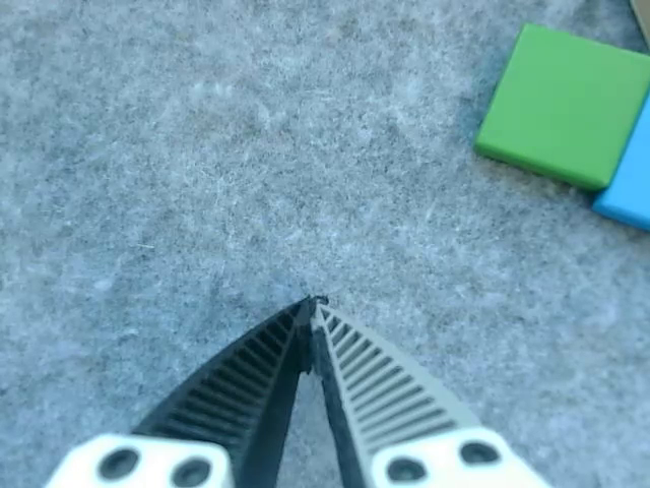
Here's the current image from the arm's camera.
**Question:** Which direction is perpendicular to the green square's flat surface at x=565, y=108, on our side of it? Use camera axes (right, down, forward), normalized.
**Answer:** x=-0.16, y=-0.07, z=-0.98

